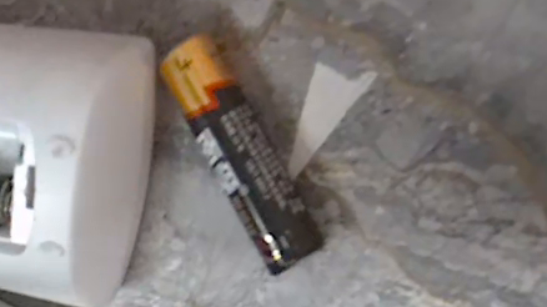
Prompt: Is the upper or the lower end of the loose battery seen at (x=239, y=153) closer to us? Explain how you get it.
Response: Ends: lower (x=299, y=262); upper (x=177, y=42)
Axis, upper to lower (right, down, forward): x=0.52, y=0.84, z=-0.14
Result: the lower end

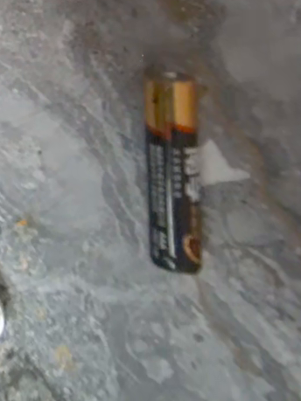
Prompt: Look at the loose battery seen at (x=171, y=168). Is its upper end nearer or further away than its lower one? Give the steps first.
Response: Ends: upper (x=168, y=71); lower (x=174, y=271)
Axis, lower to upper (right, down, forward): x=0.06, y=-0.94, z=-0.33
Result: nearer

